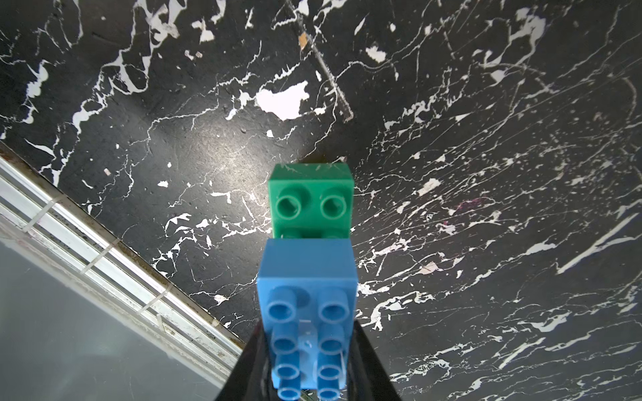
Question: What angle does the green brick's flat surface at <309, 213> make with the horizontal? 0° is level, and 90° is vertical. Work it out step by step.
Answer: Normal (right, down, forward): [0.08, 0.41, -0.91]
Up: [0.02, 0.45, -0.89]
Result: 4 degrees

